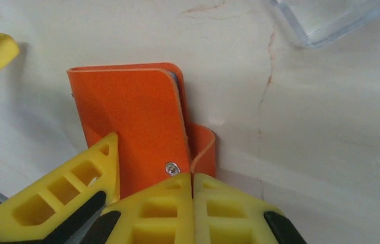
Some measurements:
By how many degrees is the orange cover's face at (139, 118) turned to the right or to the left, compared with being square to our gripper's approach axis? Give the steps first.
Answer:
Normal (right, down, forward): (-0.45, 0.41, -0.79)
Fingers: (0.01, -0.53, 0.85)
Result: 27 degrees to the left
